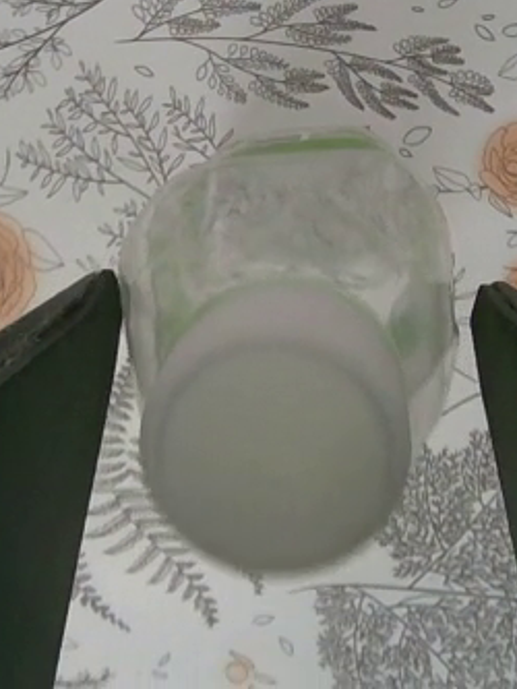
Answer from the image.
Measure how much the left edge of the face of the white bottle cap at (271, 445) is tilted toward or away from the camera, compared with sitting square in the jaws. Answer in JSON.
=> {"direction": "away", "degrees": 2}
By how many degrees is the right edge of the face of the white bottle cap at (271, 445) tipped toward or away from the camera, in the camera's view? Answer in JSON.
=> {"direction": "toward", "degrees": 4}
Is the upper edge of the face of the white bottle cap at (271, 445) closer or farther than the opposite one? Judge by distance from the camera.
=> Closer
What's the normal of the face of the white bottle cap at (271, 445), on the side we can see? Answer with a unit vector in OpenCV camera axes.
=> x=-0.09, y=0.22, z=-0.97
